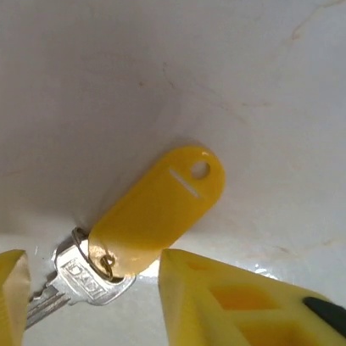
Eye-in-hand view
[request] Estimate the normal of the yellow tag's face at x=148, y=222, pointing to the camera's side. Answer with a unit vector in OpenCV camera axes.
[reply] x=0.18, y=0.30, z=-0.94
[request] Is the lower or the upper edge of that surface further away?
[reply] lower
